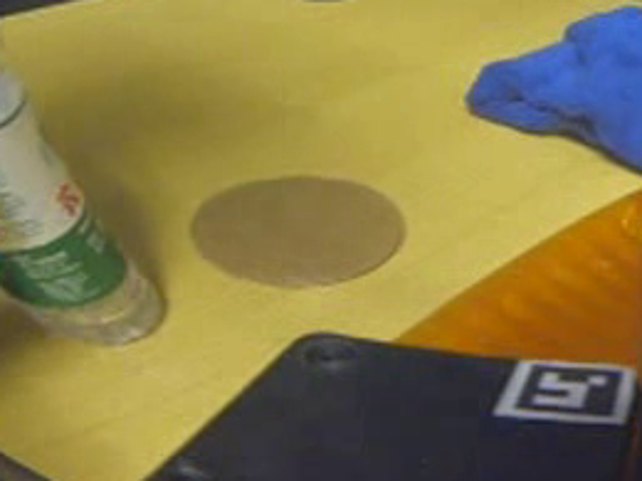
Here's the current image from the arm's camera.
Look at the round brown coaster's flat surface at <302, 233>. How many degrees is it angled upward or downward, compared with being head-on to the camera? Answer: Up by 51°
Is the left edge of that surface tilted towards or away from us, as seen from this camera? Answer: Away
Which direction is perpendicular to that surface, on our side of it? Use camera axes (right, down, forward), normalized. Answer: x=-0.21, y=-0.75, z=-0.63
